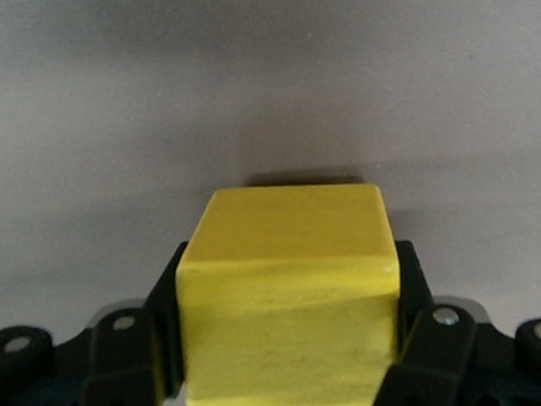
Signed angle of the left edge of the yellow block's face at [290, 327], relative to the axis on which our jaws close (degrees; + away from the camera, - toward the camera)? -1
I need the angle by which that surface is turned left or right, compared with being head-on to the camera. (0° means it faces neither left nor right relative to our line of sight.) left by 3 deg
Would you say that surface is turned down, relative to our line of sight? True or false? true
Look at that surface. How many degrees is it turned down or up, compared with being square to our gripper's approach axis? down by 3 deg
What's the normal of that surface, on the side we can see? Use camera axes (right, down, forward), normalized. [-0.08, 0.39, -0.92]
